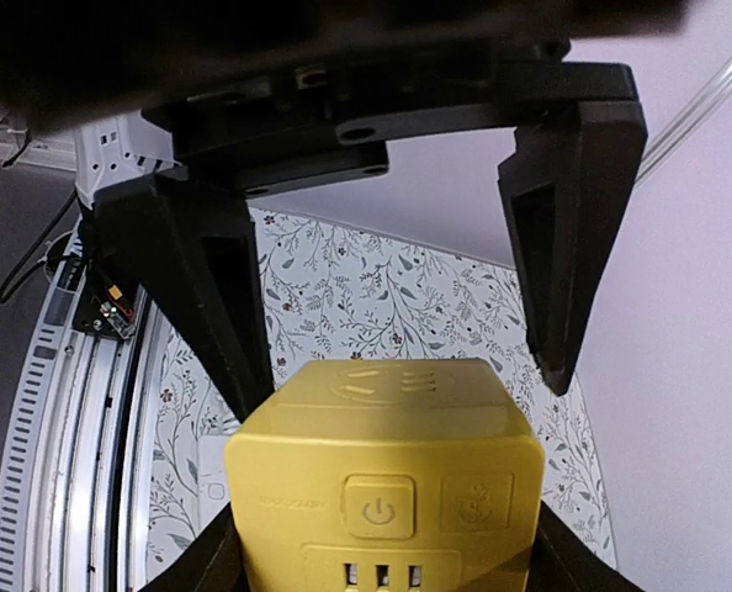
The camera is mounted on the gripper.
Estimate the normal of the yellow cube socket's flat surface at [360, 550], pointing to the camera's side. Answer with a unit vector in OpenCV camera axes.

x=-0.11, y=0.03, z=-0.99

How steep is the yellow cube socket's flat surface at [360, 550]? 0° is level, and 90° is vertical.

46 degrees

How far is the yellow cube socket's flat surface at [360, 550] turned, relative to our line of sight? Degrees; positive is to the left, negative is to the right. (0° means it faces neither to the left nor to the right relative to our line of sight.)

9

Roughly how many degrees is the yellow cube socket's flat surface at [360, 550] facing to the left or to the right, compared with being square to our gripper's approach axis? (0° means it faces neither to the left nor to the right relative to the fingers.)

To the left by 5 degrees

